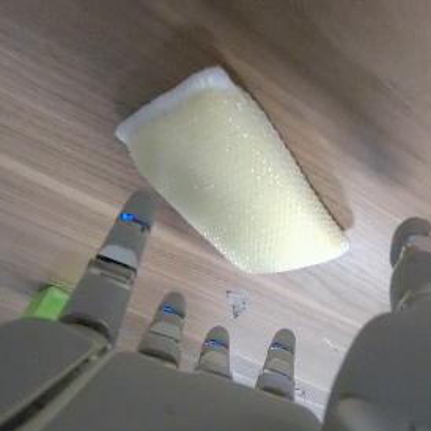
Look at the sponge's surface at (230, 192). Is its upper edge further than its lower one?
nope
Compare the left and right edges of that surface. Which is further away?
left
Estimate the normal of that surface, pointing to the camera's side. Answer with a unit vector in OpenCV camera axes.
[-0.32, 0.70, -0.64]
